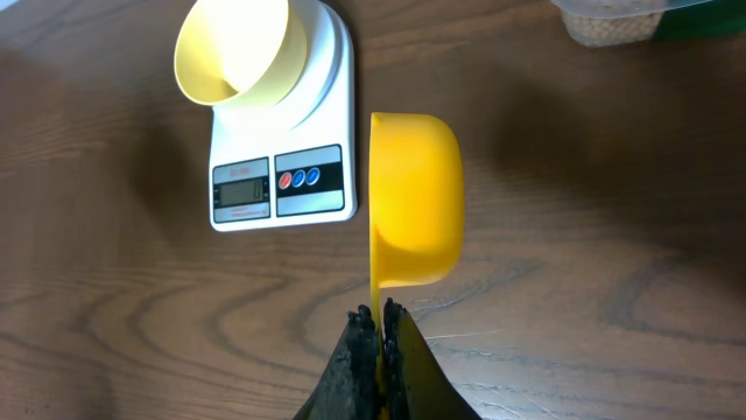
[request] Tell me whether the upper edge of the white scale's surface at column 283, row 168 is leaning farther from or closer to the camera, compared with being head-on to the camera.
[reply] farther
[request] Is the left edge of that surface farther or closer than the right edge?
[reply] farther
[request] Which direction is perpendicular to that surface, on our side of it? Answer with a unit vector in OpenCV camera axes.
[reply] [-0.39, -0.09, -0.92]
